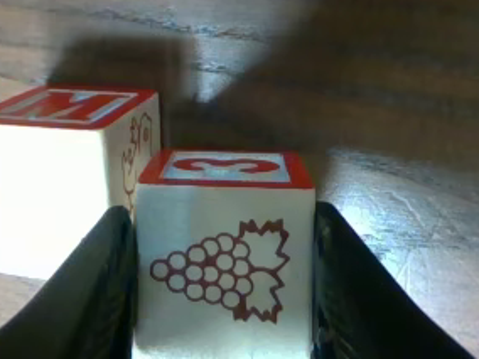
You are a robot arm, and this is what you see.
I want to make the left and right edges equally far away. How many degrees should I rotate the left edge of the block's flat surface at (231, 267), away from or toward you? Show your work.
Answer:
Normal (right, down, forward): (0.00, 0.15, -0.99)
Result: Turn it 1° toward me
